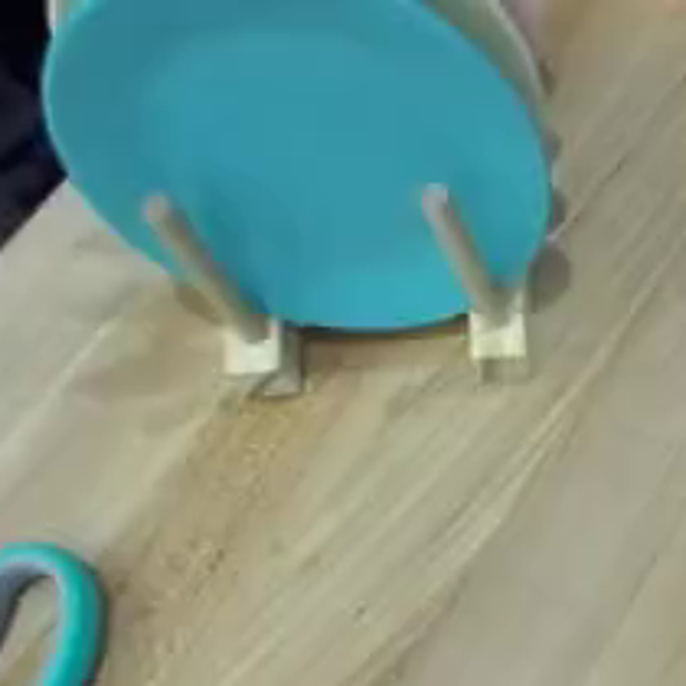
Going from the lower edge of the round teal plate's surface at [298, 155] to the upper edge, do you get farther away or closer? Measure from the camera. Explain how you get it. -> Normal (right, down, forward): x=-0.11, y=0.75, z=-0.66
Result: closer
